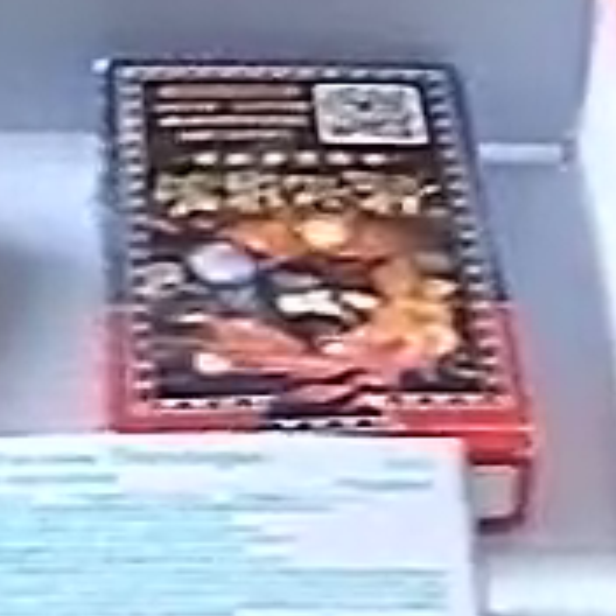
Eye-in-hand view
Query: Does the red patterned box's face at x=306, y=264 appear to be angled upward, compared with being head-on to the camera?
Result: Yes
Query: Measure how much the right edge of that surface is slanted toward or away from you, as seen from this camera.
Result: 6 degrees away from me
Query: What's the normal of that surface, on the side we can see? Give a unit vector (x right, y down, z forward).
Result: (0.06, -0.76, -0.64)
